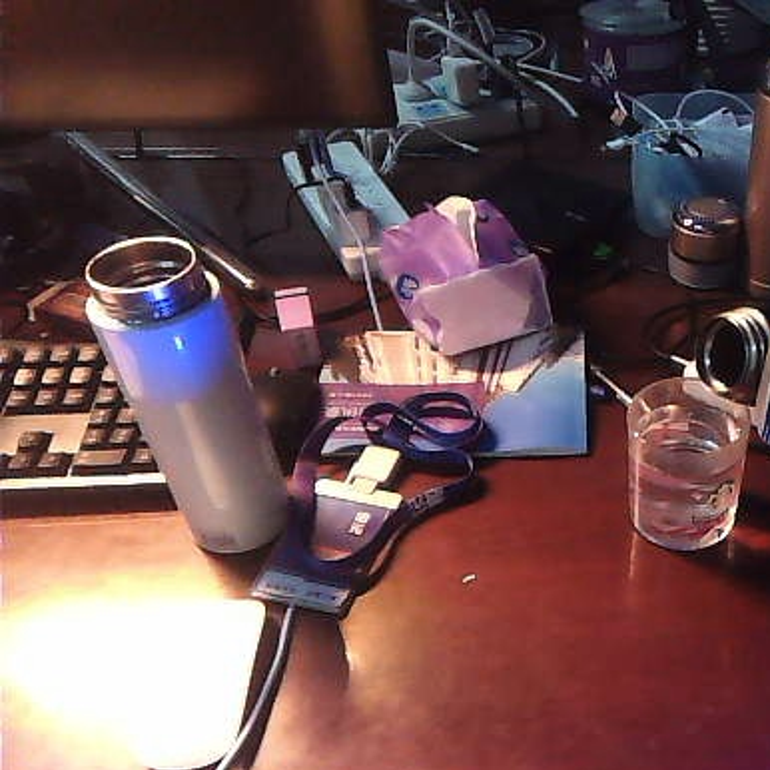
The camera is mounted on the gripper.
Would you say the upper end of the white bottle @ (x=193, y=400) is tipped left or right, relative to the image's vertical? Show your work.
Ends: upper (x=128, y=240); lower (x=253, y=548)
Result: Left.
